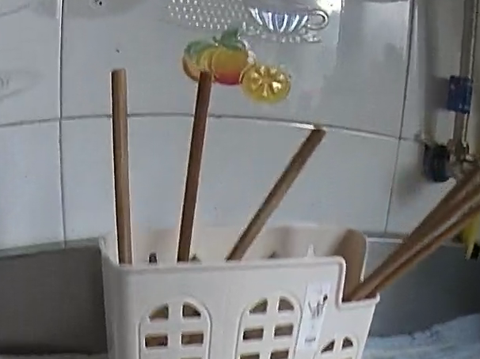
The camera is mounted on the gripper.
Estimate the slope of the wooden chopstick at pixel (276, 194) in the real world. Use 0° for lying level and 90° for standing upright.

63°

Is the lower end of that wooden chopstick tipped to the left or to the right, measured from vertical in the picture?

To the left

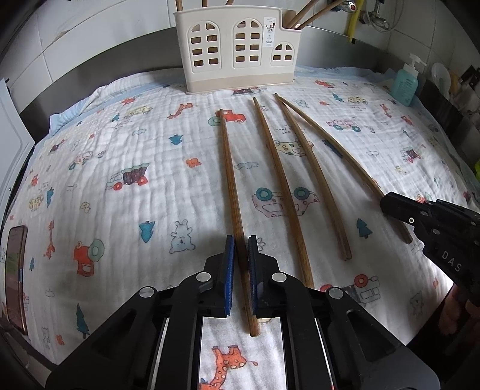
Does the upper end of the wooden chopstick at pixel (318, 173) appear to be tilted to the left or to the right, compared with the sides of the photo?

To the left

